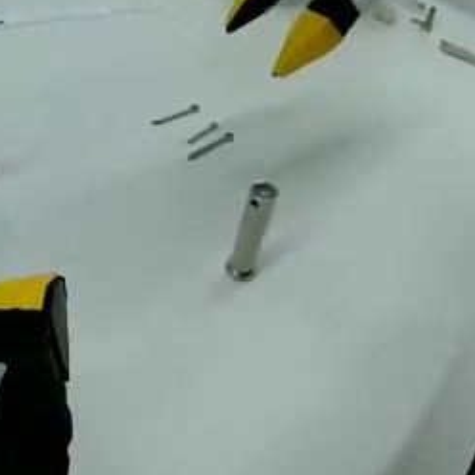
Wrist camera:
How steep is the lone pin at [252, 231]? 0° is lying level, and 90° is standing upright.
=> 87 deg.
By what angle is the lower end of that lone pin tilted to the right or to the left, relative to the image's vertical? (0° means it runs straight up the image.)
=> To the left by 18 deg.
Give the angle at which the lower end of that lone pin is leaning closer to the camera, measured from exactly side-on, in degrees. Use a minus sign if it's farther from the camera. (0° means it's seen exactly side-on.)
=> -44
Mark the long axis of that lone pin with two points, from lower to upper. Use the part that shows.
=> [236, 280] and [267, 181]
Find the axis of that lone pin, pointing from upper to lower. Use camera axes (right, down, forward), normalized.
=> (-0.20, 0.69, 0.70)
